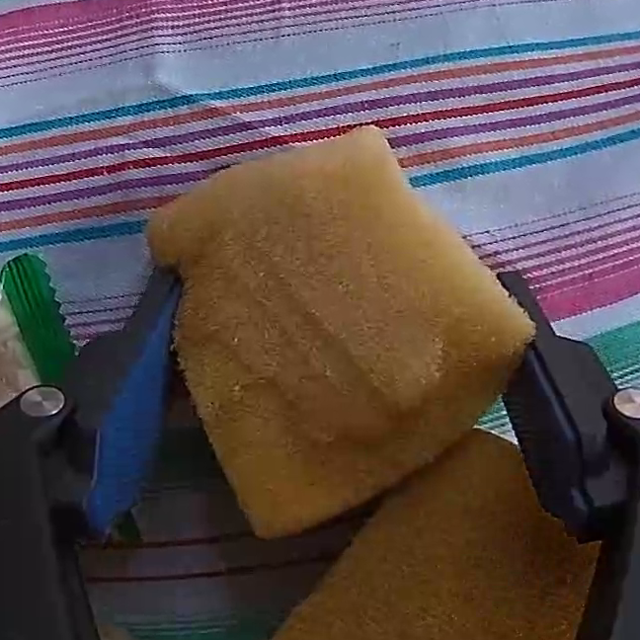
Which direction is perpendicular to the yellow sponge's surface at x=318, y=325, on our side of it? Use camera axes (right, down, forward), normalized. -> (-0.24, -0.25, -0.94)
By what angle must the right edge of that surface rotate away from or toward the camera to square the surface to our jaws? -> Turn it 13 deg away from the camera.
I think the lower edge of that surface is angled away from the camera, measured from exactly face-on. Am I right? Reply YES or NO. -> NO
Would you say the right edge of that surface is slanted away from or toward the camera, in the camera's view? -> Toward.
